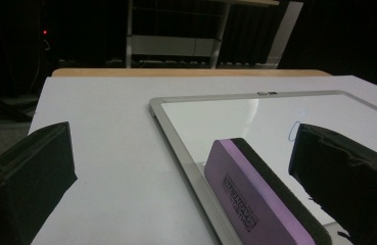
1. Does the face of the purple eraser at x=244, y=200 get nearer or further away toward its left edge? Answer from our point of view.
further away
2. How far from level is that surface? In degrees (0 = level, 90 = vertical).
85°
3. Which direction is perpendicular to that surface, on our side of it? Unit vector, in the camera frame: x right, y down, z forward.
x=-0.90, y=-0.01, z=-0.43
